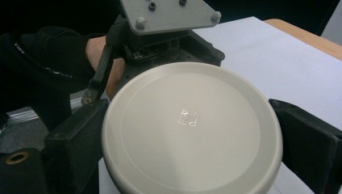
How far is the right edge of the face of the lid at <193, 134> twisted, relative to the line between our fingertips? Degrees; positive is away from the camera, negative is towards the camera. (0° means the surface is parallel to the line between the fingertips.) 0
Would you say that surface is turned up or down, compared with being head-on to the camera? Up
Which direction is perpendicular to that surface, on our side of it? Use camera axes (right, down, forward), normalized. x=0.00, y=-0.59, z=-0.81
